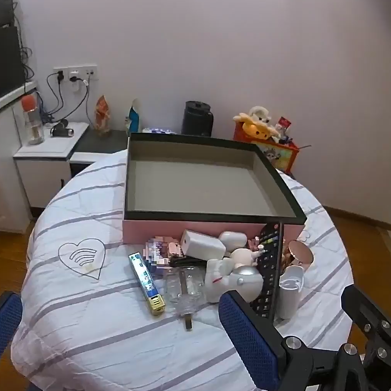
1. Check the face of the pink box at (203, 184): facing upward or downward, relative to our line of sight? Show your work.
Normal (right, down, forward): [0.20, -0.77, -0.61]
Result: Upward.
